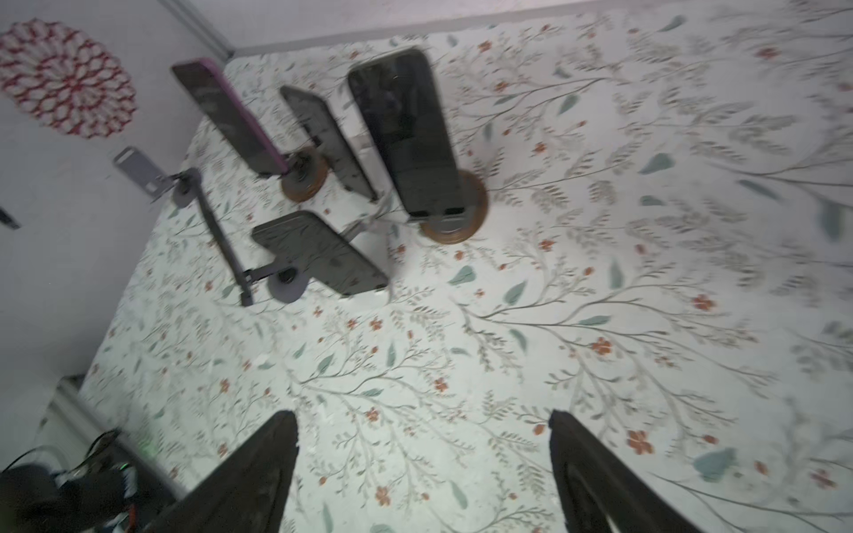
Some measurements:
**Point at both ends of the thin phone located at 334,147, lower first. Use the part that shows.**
371,203 and 290,80

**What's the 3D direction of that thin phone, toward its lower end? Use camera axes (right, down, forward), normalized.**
[0.29, 0.47, 0.84]

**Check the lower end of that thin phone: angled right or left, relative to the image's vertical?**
Right

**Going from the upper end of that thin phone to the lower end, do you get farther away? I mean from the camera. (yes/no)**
Yes

